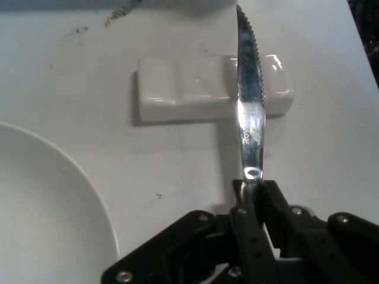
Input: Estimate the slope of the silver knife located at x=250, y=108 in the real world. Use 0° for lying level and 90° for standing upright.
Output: 6 degrees
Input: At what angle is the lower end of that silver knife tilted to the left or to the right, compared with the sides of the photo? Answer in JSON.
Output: {"direction": "right", "degrees": 3}
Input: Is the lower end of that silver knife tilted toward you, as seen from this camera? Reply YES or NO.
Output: YES
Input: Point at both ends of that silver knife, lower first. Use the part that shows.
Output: x=255, y=206 and x=246, y=4
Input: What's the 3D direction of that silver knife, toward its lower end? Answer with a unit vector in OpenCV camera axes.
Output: (-0.01, 0.95, -0.30)
